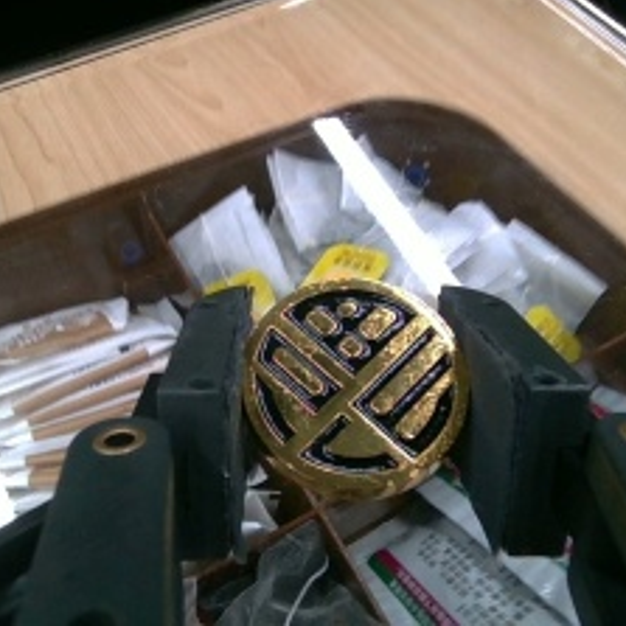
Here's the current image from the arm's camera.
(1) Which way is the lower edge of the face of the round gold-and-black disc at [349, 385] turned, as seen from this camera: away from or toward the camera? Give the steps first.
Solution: Normal (right, down, forward): x=0.00, y=-0.54, z=-0.84
Result: Toward
